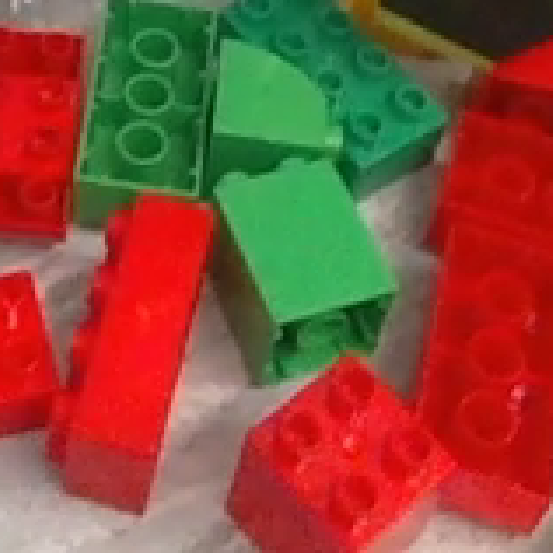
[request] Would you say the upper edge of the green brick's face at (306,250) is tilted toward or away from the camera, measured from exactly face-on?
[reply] Away from the camera.
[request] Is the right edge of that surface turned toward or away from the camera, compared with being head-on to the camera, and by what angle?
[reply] Away from the camera by 11°.
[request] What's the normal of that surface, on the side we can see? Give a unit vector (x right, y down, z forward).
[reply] x=0.15, y=-0.50, z=-0.85
